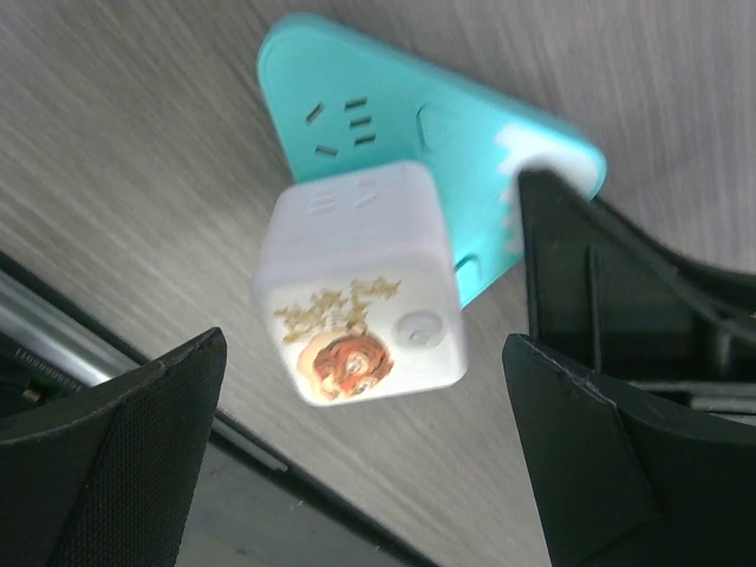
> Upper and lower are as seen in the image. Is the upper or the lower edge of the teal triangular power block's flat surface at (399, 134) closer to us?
Upper
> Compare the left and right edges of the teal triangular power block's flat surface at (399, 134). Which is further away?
Right
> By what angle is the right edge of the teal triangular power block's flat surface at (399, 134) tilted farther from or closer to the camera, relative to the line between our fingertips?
Farther by 7 degrees
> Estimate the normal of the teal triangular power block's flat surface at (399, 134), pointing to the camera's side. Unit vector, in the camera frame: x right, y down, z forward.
(0.13, 0.52, -0.84)
